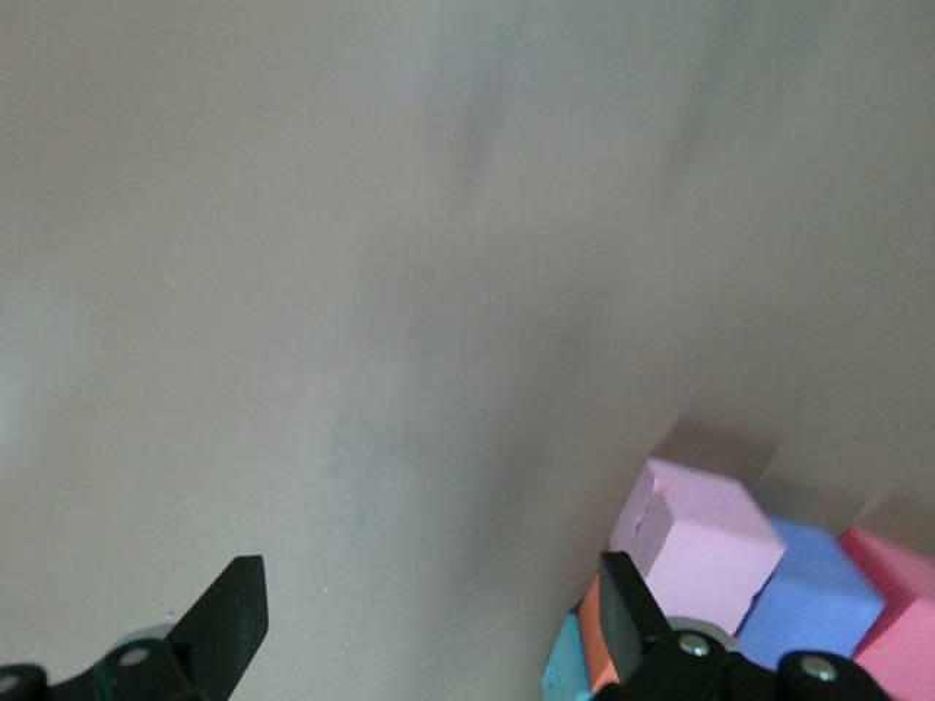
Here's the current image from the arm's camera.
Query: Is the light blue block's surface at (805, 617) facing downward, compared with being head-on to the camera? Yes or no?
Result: yes
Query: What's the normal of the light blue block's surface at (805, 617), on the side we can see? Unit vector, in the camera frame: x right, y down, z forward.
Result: x=-0.06, y=0.37, z=-0.93
